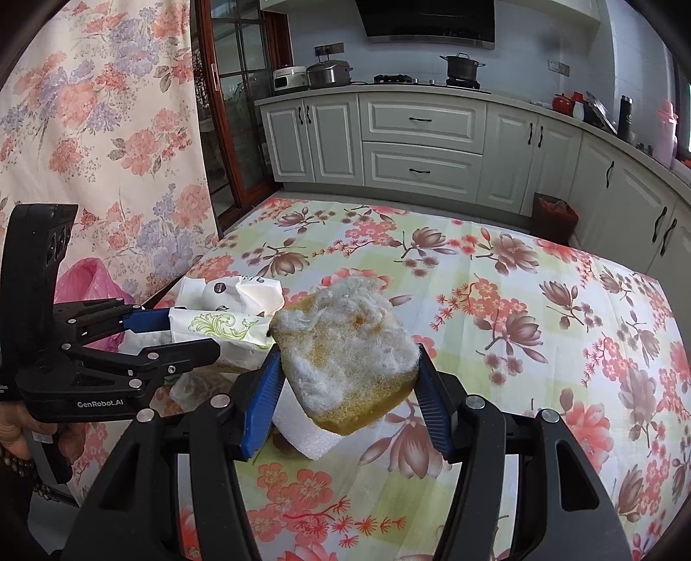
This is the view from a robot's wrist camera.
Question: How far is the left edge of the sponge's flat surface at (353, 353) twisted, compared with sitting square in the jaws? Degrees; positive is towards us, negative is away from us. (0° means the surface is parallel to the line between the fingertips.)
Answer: -6

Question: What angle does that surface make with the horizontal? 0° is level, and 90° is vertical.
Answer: 9 deg.

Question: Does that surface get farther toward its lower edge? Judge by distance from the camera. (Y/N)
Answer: N

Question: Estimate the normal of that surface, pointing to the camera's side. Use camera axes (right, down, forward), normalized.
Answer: (-0.11, -0.61, -0.79)

